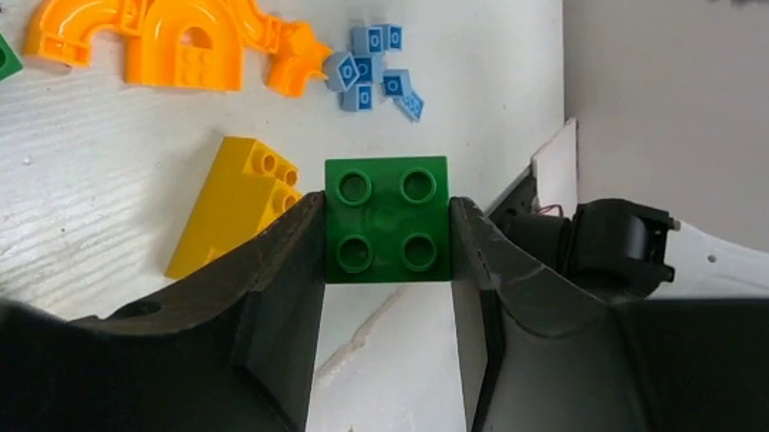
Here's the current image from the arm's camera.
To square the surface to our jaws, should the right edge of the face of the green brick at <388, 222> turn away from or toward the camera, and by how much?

Turn it 2 degrees toward the camera

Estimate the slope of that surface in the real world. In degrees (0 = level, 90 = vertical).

61 degrees

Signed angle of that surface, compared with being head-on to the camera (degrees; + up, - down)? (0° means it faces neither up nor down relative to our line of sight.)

2

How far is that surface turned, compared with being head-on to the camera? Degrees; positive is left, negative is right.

2

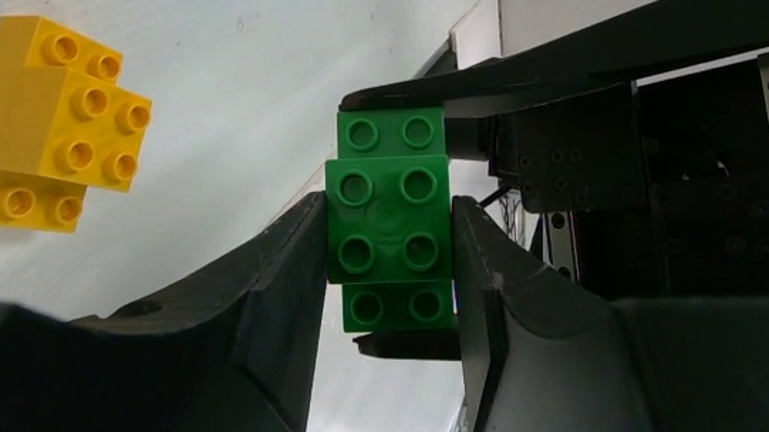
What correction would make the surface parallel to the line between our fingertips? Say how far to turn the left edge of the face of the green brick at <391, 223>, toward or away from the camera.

Turn it 1 degree toward the camera

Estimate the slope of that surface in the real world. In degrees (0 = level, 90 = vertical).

71 degrees

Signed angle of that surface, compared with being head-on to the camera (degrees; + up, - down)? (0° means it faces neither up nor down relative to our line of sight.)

-7

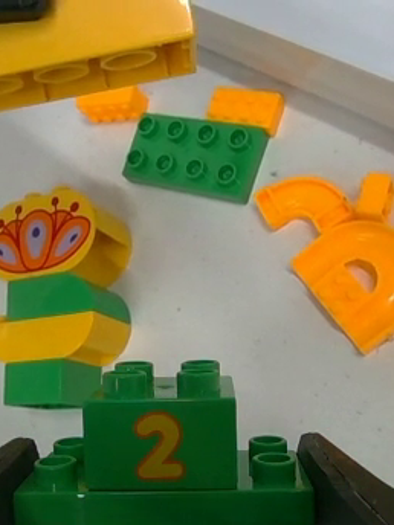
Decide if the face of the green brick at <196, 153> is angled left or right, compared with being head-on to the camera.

Left

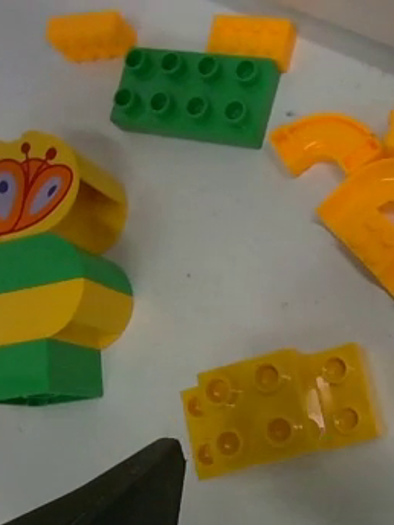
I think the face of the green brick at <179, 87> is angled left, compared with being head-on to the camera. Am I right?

Yes

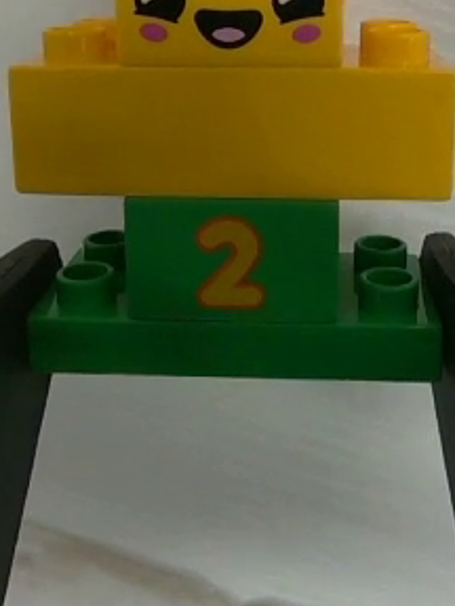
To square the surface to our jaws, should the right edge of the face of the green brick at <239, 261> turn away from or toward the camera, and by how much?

Turn it 3 degrees away from the camera

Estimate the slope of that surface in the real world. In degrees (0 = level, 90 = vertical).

5 degrees

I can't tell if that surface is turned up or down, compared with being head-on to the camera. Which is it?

Down

